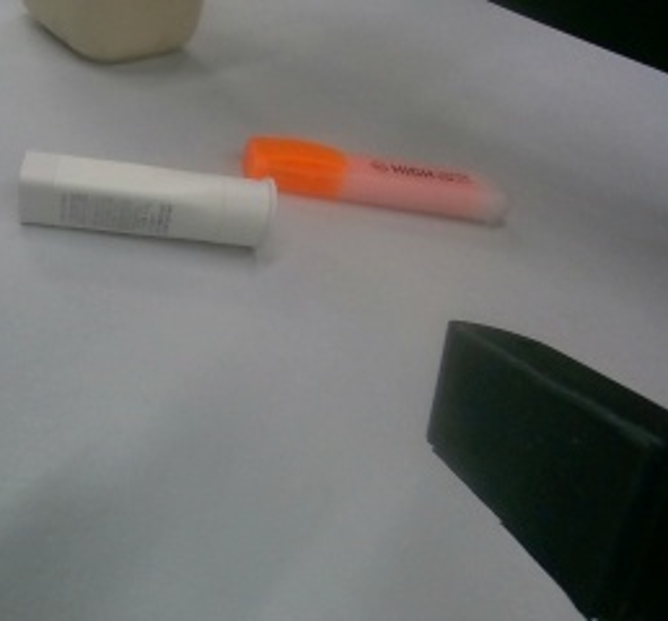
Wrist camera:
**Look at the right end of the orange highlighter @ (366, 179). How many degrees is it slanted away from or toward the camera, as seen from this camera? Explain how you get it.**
Ends: right (508, 207); left (244, 156)
Axis, left to right (right, down, forward): [0.90, 0.16, 0.41]
Result: 25 degrees away from the camera

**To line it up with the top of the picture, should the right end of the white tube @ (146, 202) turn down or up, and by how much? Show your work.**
Ends: right (274, 213); left (20, 191)
Result: turn it 5 degrees up

